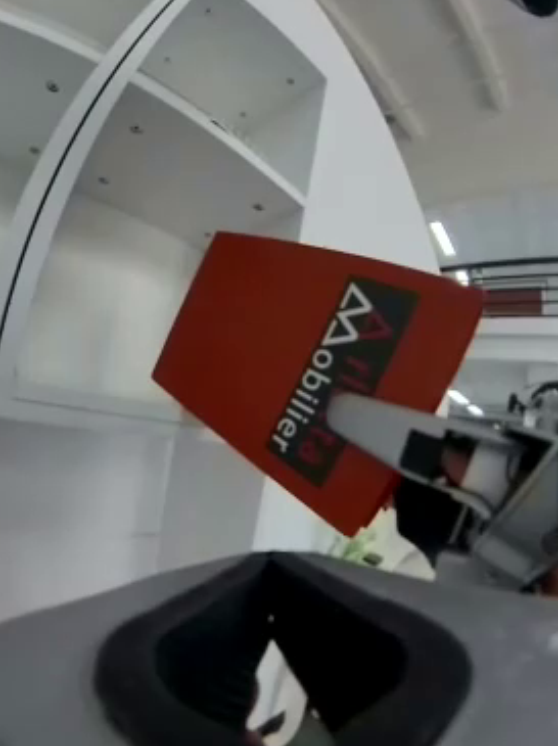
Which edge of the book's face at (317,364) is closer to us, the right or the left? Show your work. Normal (right, down, forward): (-0.50, -0.16, -0.85)
Result: Right
